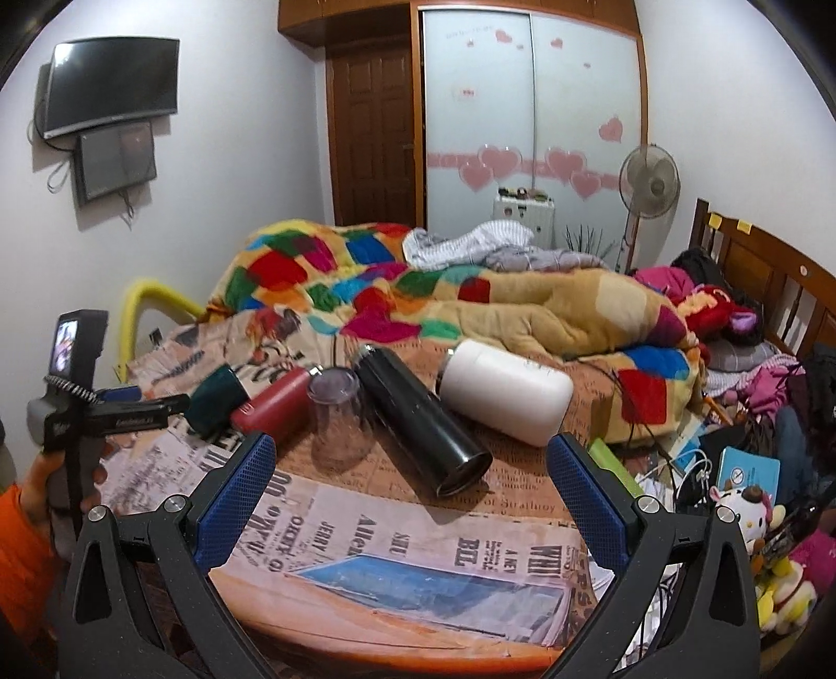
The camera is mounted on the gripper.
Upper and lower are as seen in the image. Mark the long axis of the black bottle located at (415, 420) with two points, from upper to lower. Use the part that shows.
(362, 349) and (469, 489)
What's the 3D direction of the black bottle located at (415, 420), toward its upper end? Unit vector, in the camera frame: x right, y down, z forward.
[-0.51, -0.51, 0.70]
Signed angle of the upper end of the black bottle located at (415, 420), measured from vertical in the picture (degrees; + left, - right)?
37
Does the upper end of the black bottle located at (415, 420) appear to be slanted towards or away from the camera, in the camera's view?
Away from the camera.
